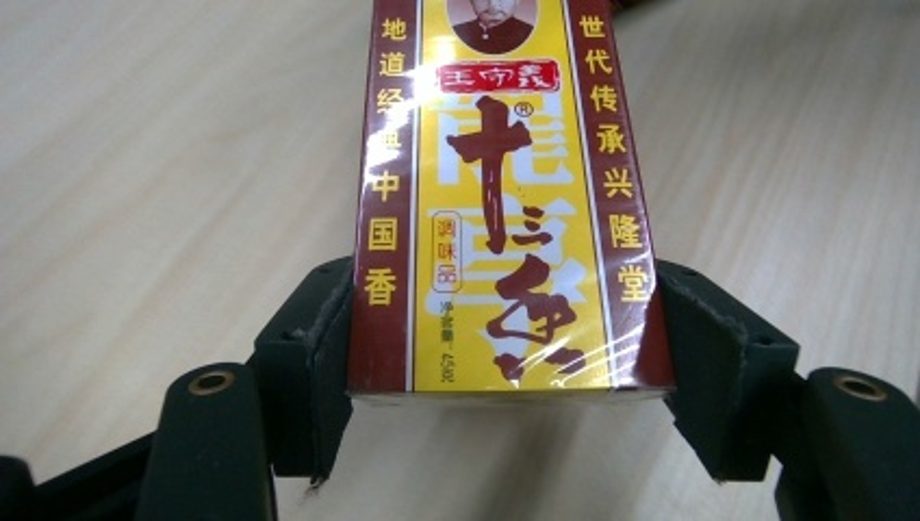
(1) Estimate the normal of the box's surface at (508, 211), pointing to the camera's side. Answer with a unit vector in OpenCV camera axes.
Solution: (-0.04, -0.32, -0.95)
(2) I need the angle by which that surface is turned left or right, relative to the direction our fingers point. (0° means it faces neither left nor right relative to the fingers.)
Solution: 3° left
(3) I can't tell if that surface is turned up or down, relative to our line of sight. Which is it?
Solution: Up
